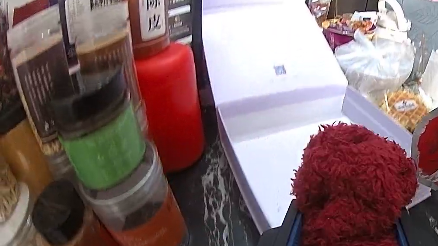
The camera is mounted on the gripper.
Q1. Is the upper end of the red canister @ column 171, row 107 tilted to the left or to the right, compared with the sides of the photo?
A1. to the left

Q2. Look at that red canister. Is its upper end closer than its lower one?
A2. yes

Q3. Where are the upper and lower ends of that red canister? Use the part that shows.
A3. column 163, row 44 and column 186, row 168

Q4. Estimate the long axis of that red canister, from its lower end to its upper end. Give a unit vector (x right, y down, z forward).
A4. (-0.12, -0.87, -0.48)

